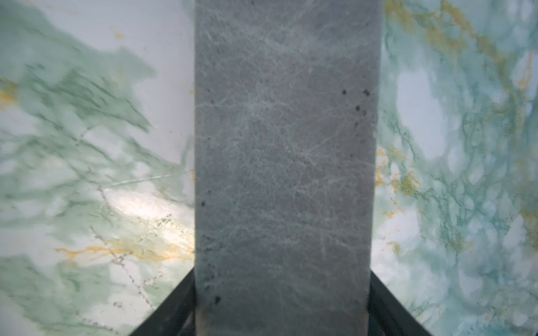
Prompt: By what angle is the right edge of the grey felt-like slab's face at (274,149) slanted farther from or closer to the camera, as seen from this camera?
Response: closer by 2 degrees

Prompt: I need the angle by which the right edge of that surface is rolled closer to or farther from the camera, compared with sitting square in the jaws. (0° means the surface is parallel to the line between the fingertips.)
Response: 0 degrees

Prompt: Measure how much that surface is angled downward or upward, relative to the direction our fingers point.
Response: up by 20 degrees

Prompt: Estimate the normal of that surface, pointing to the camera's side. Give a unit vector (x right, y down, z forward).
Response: [-0.06, 0.17, -0.98]

